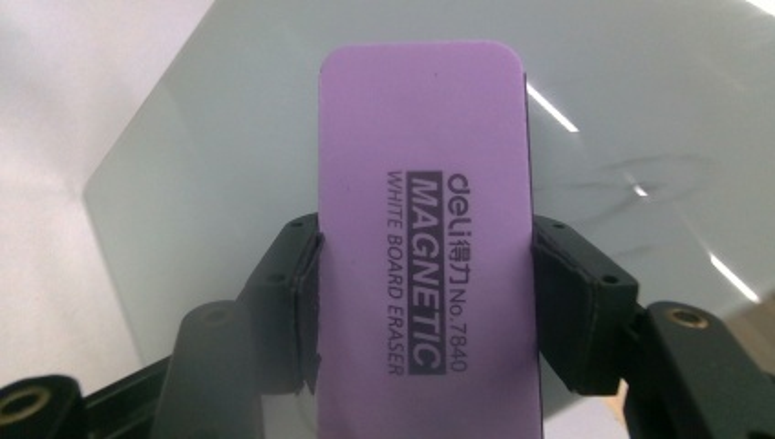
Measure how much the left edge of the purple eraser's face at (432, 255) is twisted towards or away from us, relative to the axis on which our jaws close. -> Away by 5 degrees
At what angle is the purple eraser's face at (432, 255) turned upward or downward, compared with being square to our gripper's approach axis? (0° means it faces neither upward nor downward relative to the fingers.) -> Up by 21 degrees
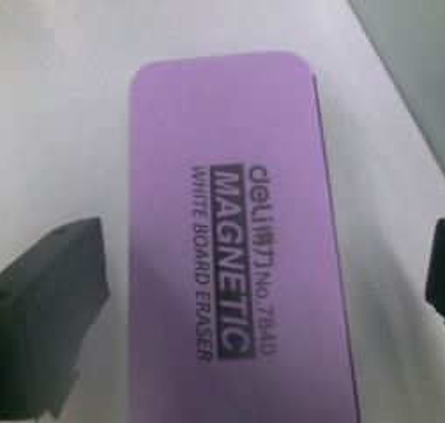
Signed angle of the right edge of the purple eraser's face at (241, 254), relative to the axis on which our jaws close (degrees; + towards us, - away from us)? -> 4
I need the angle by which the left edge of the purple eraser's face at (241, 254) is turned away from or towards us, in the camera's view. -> Away by 2 degrees
